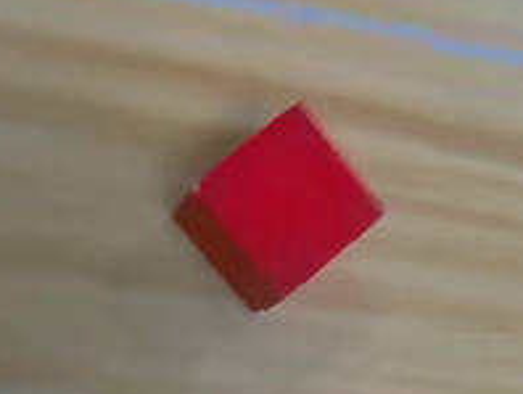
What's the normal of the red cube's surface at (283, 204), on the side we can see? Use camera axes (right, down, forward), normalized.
x=0.21, y=-0.20, z=-0.96
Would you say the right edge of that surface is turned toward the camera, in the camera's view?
nope
